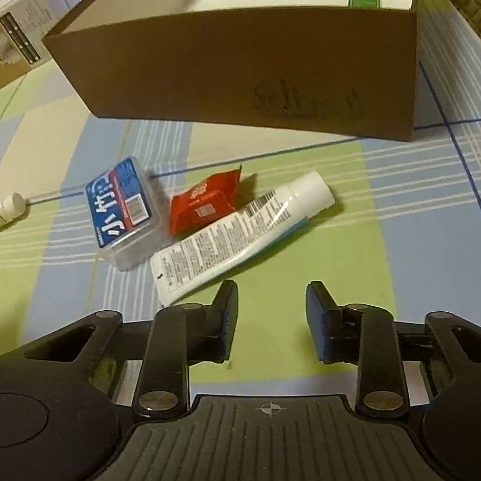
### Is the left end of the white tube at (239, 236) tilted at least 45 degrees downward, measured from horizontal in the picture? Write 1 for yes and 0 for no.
0

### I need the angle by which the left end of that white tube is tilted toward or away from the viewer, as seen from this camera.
16 degrees away from the viewer

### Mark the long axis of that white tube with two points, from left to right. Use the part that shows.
(151, 288) and (326, 183)

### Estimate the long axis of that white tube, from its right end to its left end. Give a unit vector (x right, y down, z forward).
[-0.83, 0.50, 0.26]

